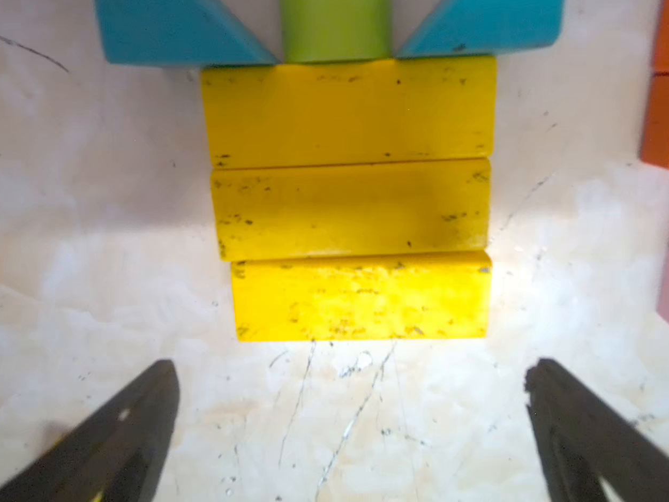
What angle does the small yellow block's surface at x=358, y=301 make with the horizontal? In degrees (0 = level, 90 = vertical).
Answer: 0°
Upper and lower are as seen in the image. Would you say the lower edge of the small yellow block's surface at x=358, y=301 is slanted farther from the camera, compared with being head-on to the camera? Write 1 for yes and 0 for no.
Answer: 1
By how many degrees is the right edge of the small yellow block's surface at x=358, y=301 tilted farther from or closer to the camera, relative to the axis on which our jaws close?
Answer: 1° farther
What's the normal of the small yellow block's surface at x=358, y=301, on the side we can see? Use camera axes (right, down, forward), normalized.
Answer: (-0.03, 0.42, -0.91)
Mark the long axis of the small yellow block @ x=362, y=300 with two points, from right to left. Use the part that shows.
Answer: x=496, y=292 and x=230, y=308
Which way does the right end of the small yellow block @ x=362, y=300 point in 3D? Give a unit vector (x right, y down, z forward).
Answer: (1.00, -0.05, -0.05)
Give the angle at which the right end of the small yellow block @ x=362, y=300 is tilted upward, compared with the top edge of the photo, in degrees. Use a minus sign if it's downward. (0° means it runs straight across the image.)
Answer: 3
